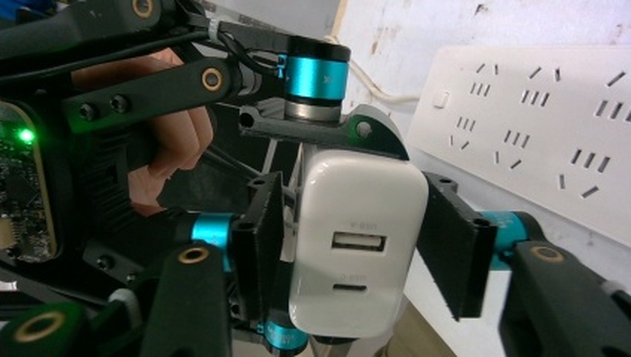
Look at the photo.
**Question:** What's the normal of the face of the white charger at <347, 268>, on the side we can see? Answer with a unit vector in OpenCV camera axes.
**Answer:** x=0.02, y=0.32, z=-0.95

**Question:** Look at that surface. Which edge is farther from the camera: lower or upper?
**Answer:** Lower.

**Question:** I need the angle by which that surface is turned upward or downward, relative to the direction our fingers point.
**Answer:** Down by 1 deg.

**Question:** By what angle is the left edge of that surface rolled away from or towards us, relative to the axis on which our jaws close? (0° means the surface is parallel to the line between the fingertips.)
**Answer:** Towards by 1 deg.

